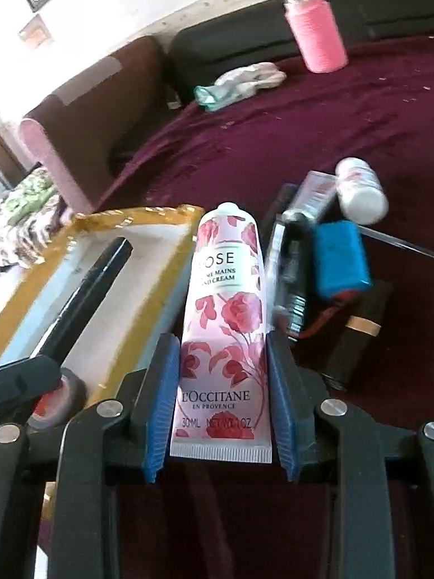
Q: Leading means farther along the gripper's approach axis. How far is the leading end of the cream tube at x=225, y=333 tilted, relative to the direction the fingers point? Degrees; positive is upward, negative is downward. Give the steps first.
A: Ends: upper x=225, y=202; lower x=223, y=462
Axis, lower to upper (right, down, forward): [0.02, -0.92, 0.40]
Fingers: [0.00, -0.35, 0.94]
Result: 46
